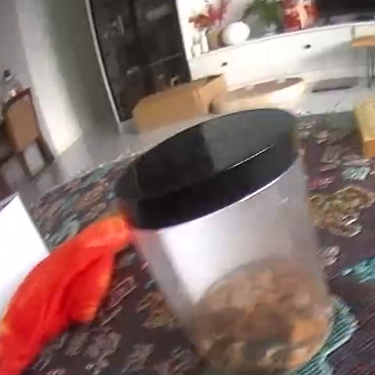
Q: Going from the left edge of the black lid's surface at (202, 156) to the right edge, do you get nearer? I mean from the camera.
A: yes
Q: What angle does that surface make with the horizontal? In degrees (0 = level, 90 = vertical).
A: 3 degrees
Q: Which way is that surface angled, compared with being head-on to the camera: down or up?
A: up
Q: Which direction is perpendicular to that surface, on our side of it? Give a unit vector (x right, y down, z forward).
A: (-0.38, -0.83, -0.40)
